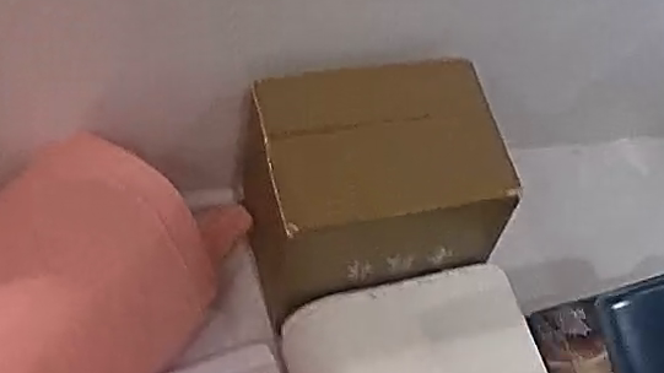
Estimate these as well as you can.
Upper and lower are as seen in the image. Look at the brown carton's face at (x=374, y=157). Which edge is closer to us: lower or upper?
Lower.
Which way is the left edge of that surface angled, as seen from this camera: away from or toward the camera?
Toward.
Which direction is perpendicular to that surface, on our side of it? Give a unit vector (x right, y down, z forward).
[0.12, -0.46, -0.88]
